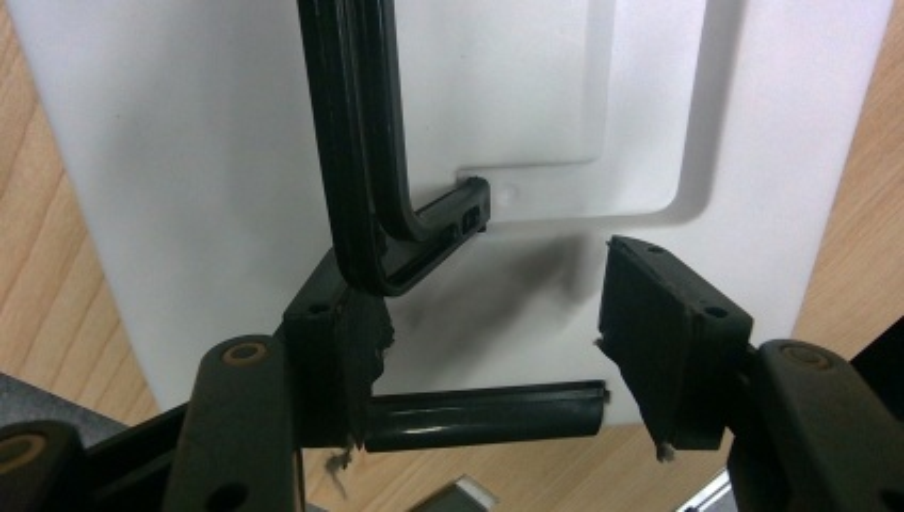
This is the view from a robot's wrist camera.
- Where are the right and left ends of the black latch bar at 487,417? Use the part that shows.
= 609,406 and 366,428
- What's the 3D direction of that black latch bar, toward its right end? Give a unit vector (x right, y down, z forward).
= [1.00, -0.08, 0.03]
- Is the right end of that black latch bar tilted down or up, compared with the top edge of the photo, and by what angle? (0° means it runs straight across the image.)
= Up by 5°.
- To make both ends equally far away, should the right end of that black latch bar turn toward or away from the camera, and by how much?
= Turn it toward the camera by 4°.
